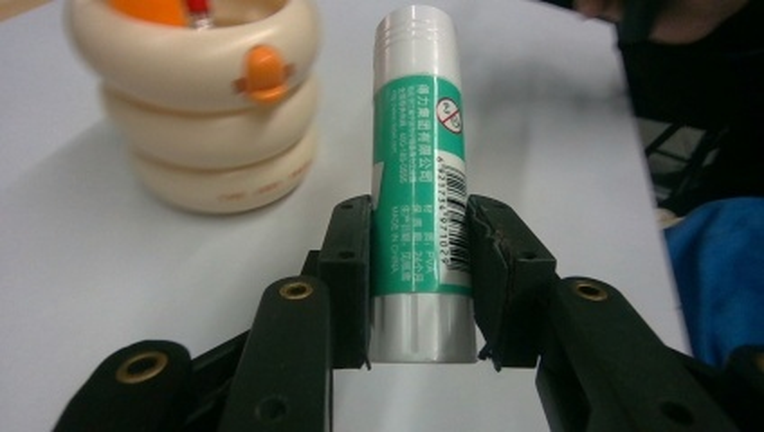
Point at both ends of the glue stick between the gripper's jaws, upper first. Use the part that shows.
<422, 5> and <418, 362>

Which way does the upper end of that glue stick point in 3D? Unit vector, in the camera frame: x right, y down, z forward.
[0.03, -0.99, 0.15]

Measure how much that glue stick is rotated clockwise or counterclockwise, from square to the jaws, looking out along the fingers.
2° clockwise

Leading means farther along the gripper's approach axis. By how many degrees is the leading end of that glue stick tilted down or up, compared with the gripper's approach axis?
64° up

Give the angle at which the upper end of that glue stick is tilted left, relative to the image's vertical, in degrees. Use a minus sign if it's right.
-1

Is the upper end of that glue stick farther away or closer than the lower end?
farther away

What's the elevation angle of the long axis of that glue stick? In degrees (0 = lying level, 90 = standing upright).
31°

